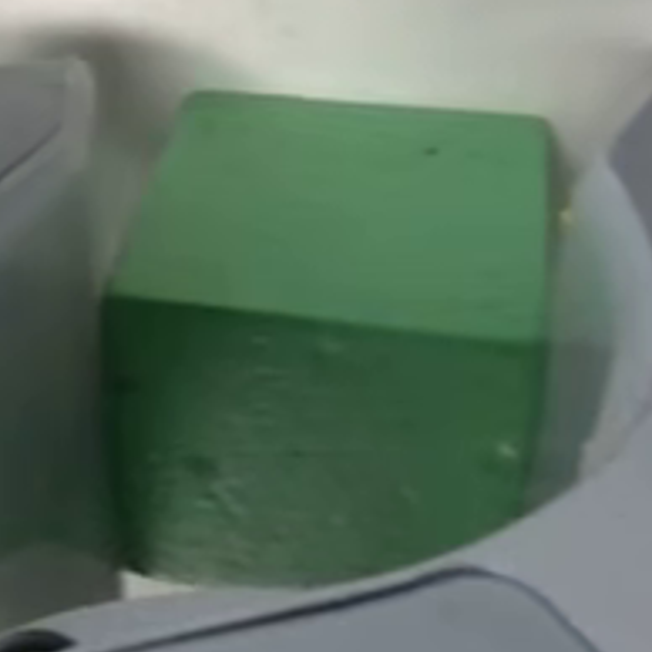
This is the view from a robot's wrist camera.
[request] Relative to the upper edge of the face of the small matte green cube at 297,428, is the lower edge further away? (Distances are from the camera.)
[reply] yes
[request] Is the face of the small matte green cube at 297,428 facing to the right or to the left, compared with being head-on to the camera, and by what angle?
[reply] 11 deg to the left
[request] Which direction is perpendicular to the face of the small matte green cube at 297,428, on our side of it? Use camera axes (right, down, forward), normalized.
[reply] (-0.13, 0.50, -0.86)
